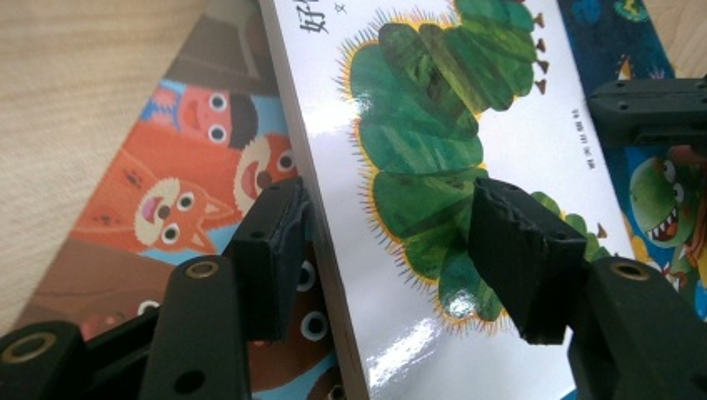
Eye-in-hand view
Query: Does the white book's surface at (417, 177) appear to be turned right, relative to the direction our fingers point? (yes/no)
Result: yes
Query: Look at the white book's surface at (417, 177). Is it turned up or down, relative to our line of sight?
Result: up
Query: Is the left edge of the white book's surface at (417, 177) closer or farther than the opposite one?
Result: closer
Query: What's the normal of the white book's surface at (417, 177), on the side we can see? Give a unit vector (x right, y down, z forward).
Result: [0.42, -0.18, -0.89]
